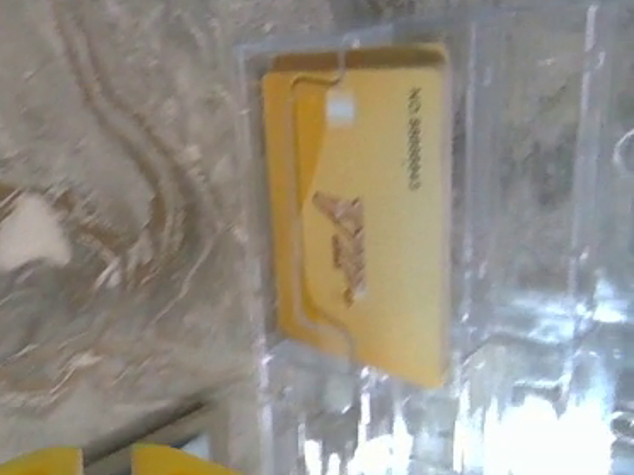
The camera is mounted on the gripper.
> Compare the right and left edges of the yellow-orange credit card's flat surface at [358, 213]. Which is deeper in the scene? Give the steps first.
Normal (right, down, forward): x=-0.57, y=0.30, z=-0.77
Result: Left
